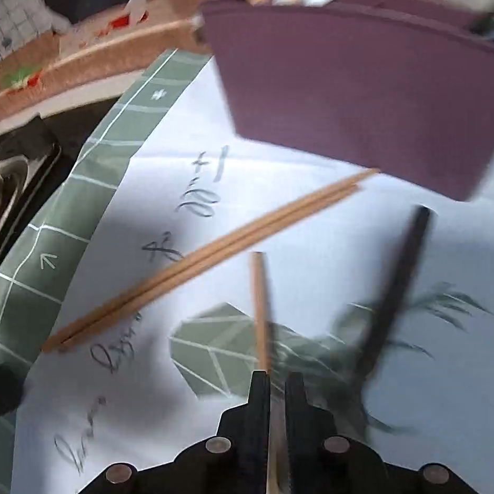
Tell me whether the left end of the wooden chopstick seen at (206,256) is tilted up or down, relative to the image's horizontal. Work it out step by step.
Ends: left (44,354); right (377,173)
Result: Down
